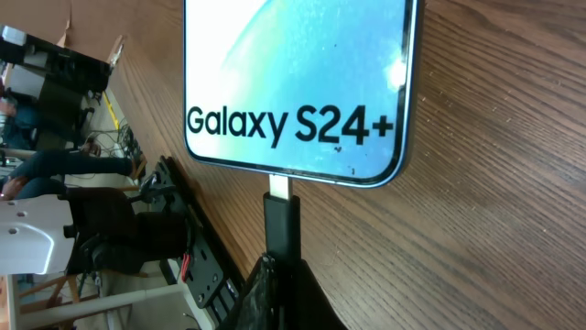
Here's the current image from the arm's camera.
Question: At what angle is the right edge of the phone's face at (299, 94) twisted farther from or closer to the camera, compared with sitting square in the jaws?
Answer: 32 degrees closer to the camera

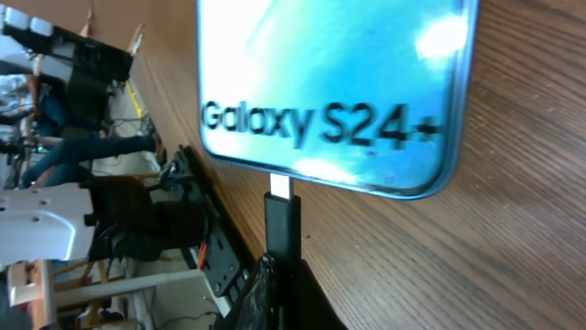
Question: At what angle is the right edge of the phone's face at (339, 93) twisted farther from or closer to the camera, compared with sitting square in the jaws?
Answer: 38 degrees closer to the camera

